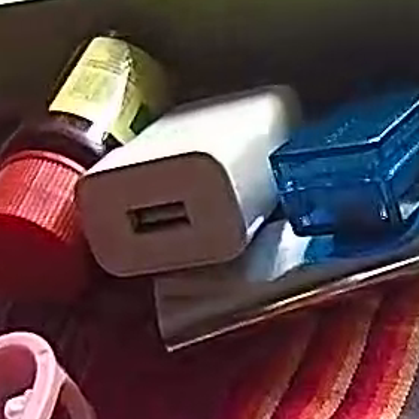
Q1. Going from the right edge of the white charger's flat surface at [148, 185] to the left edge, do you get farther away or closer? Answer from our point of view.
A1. farther away

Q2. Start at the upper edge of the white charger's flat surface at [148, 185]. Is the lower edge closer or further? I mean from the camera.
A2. further

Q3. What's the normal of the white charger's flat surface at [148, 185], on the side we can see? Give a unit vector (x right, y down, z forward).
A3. x=-0.38, y=0.41, z=-0.83

